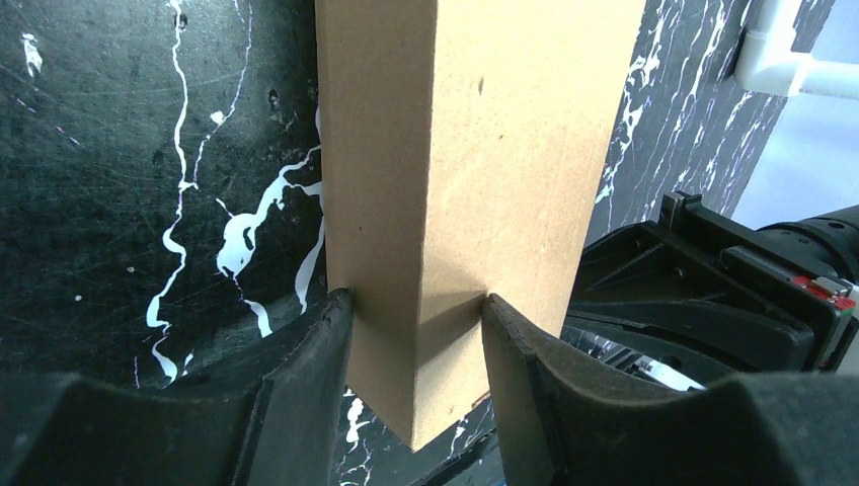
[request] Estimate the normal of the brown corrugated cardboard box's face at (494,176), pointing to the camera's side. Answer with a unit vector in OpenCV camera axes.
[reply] [0.67, 0.39, -0.63]
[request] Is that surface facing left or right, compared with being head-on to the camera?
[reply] right
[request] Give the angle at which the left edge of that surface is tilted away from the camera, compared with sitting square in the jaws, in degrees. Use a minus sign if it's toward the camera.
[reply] -41
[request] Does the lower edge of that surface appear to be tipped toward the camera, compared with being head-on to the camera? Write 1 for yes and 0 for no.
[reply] 0
